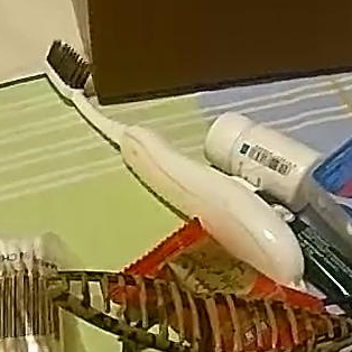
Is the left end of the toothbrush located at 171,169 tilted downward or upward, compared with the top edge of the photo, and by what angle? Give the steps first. Ends: left 34,67; right 305,276
Result: 38 degrees up
